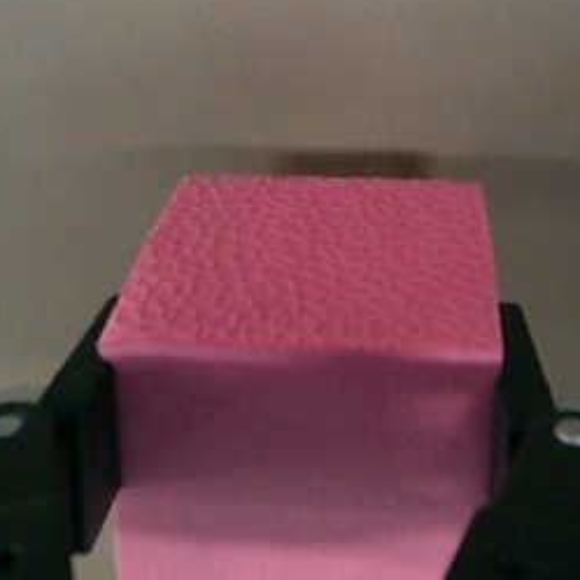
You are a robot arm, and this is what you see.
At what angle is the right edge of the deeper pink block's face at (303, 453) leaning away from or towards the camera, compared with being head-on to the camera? 5 deg towards
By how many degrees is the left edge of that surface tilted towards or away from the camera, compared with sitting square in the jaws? 1 deg away
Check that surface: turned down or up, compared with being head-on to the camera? Down
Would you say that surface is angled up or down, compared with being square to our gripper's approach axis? Down
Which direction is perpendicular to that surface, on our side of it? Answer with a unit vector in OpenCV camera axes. (-0.09, 0.50, -0.86)
